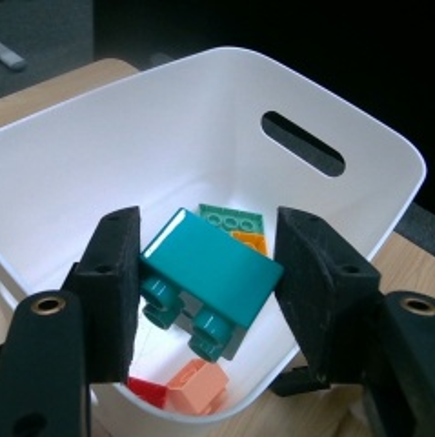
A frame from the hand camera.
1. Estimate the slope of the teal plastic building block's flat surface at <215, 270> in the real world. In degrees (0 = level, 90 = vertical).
9°
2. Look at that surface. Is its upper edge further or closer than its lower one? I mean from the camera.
further
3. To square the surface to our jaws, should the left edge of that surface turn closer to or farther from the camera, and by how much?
turn it farther from the camera by 5°
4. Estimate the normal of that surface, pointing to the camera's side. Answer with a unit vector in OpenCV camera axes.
(0.19, -0.53, -0.82)
